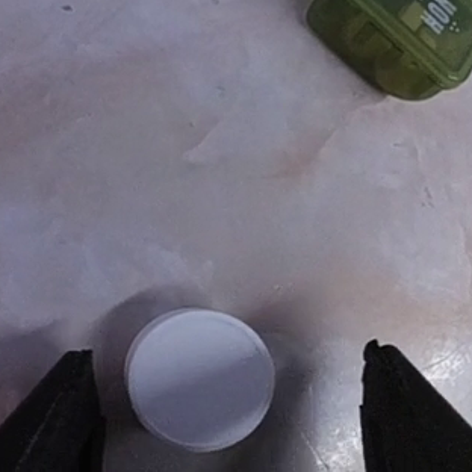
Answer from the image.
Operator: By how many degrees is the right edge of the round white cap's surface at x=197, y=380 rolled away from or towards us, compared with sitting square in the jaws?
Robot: 11 degrees away from us
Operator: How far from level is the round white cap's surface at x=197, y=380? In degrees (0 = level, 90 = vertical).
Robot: 2 degrees
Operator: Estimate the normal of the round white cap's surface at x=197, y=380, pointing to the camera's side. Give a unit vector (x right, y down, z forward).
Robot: x=0.21, y=-0.16, z=-0.97
